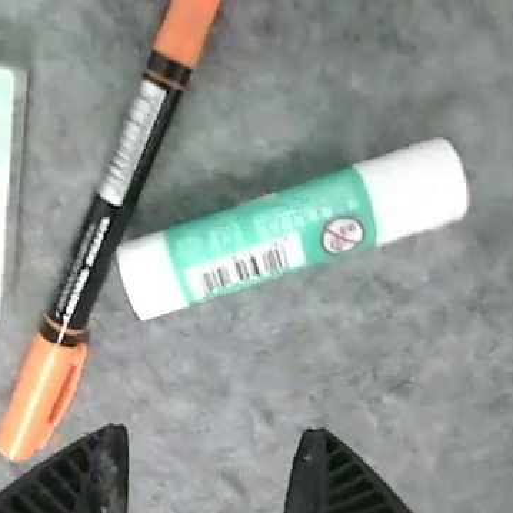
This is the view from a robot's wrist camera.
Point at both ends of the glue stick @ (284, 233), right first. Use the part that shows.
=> (465, 174) and (123, 286)
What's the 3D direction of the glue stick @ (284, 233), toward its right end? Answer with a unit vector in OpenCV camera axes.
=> x=0.95, y=-0.30, z=0.03
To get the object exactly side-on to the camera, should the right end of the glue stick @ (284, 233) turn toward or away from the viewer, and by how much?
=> Turn it 5° toward the viewer
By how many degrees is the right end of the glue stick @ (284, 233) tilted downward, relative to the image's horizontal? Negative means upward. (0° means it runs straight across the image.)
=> -18
